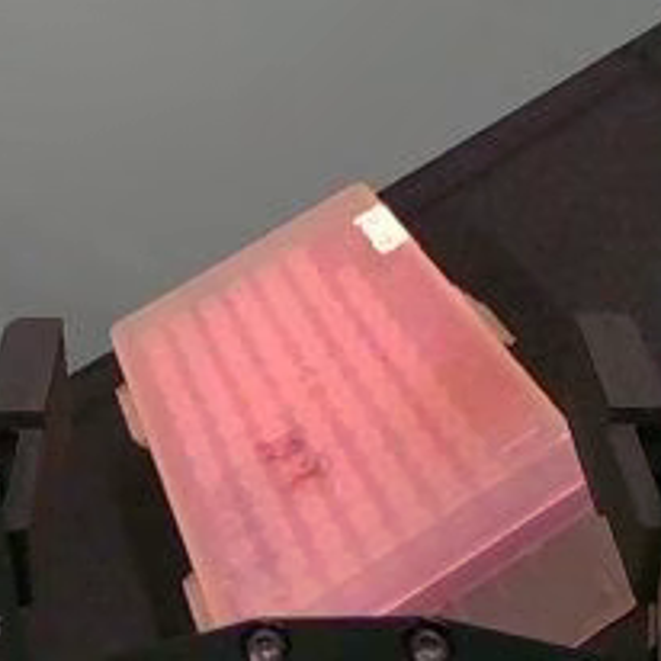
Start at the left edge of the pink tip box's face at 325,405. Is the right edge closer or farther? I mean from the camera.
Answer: Closer.
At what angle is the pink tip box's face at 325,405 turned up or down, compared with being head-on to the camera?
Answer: Up by 44°.
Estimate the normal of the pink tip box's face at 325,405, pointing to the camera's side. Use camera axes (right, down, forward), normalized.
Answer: x=-0.32, y=-0.69, z=-0.65
